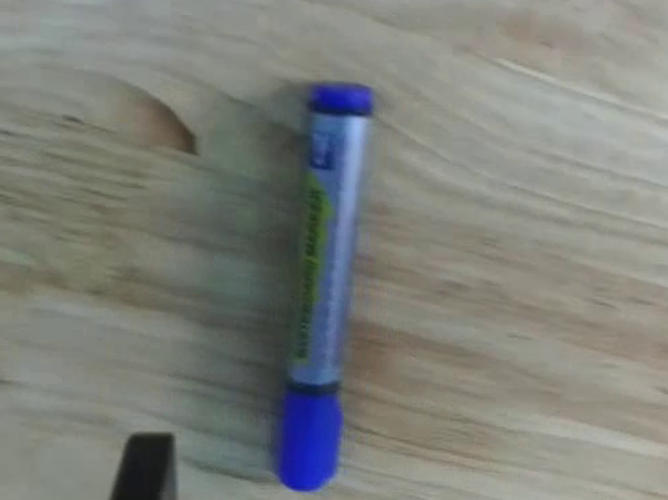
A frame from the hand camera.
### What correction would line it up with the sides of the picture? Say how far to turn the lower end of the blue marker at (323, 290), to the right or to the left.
turn it right by 6 deg

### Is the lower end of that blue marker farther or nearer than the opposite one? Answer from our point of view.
farther

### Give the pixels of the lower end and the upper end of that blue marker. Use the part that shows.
(301, 490) and (346, 84)

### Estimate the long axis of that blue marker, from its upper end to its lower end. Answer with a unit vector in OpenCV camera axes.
x=-0.11, y=0.95, z=0.28

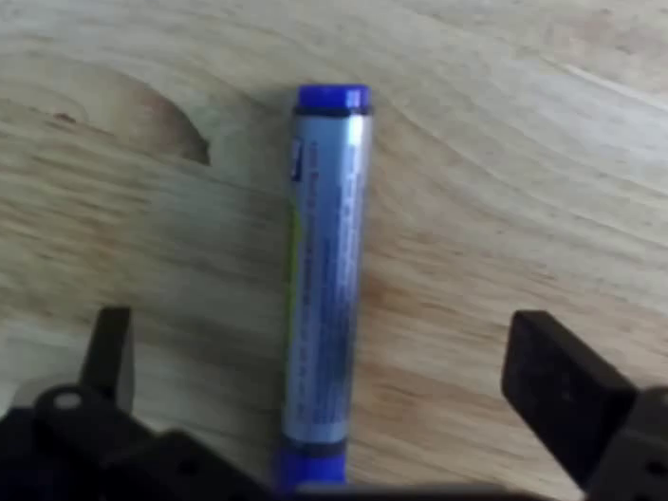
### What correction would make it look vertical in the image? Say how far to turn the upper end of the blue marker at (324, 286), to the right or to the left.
turn it left by 2 deg

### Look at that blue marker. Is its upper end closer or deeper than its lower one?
closer

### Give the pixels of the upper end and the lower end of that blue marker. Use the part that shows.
(333, 84) and (315, 494)

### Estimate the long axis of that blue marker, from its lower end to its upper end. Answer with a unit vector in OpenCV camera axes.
x=0.04, y=-0.97, z=-0.23

